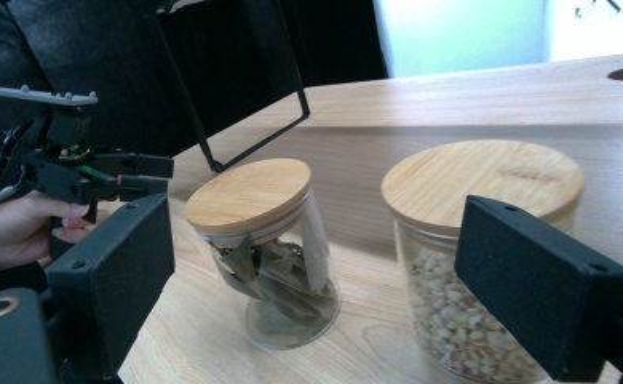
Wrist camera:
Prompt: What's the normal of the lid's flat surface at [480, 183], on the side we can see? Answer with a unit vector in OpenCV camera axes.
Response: [-0.25, -0.85, -0.47]

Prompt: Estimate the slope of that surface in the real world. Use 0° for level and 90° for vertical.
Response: 1°

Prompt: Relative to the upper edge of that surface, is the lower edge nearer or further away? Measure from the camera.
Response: nearer

